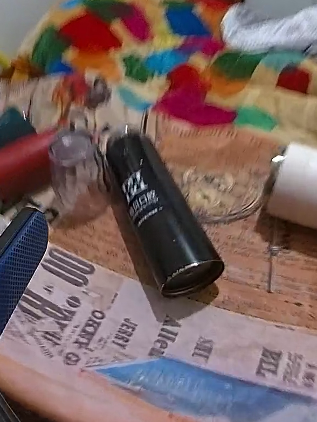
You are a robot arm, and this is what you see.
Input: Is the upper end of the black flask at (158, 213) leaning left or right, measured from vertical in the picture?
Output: left
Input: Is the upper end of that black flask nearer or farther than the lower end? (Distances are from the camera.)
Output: farther
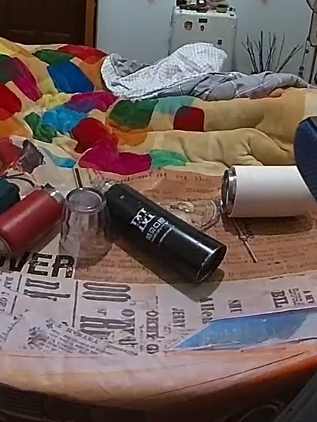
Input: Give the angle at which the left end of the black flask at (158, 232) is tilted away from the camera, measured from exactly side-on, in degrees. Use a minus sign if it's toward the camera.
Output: 25
